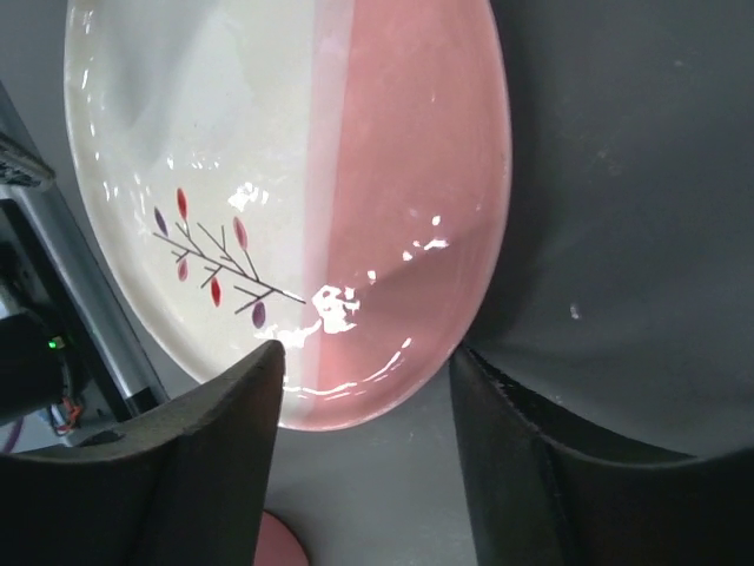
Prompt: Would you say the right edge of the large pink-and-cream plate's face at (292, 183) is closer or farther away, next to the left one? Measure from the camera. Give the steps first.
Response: Normal (right, down, forward): x=-0.50, y=0.28, z=-0.82
Result: Closer.

